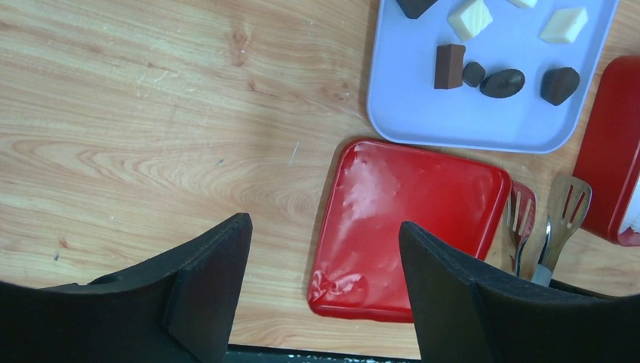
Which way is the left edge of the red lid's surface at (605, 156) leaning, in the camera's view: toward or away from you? Away.
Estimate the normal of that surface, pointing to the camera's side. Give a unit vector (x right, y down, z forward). (-0.98, 0.01, -0.21)
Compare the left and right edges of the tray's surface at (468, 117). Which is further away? Right.
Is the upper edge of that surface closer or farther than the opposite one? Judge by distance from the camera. Closer.
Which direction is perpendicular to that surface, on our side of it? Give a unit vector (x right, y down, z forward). (0.18, 0.30, -0.94)
